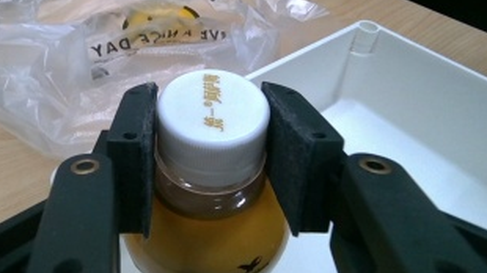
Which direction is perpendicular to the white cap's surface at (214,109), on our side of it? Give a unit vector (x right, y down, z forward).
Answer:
(0.15, -0.69, -0.71)
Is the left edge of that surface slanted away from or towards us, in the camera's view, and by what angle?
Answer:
7 degrees towards
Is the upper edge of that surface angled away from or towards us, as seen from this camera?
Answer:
away
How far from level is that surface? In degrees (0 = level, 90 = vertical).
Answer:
3 degrees
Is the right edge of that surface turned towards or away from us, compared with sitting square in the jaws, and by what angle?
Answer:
1 degree away
